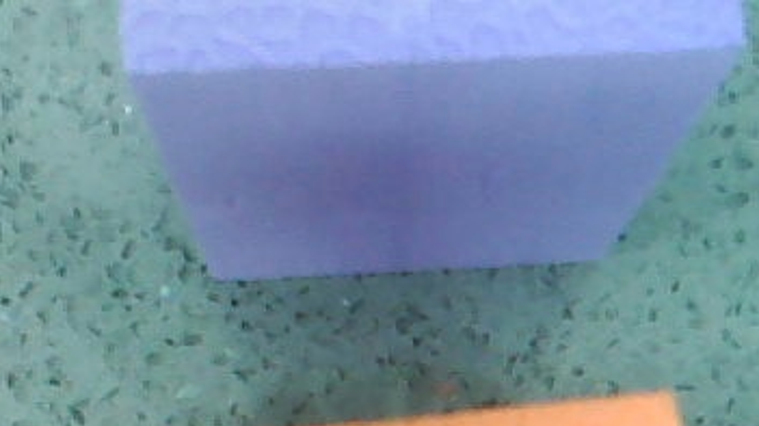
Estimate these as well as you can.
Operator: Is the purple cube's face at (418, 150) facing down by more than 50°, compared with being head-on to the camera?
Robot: Yes.
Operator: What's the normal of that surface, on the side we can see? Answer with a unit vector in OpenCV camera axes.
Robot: x=0.05, y=0.93, z=-0.38
